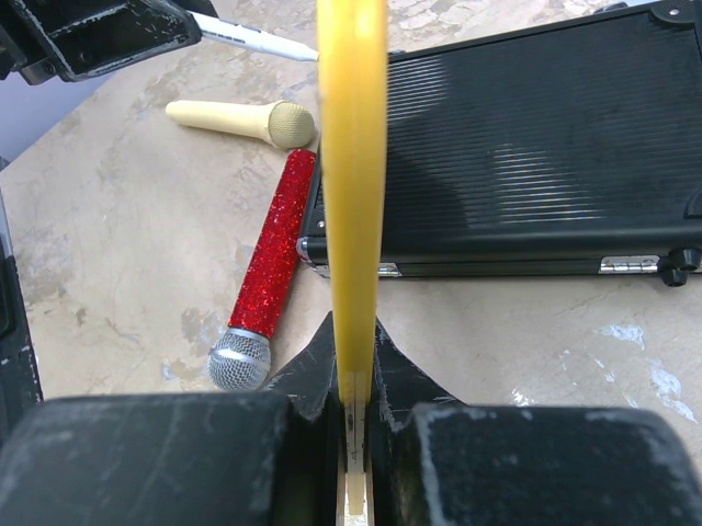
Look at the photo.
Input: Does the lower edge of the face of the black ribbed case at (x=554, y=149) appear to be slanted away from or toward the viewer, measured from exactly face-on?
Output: Toward the viewer
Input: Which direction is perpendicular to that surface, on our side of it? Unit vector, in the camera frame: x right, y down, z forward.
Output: (-0.37, -0.42, -0.83)
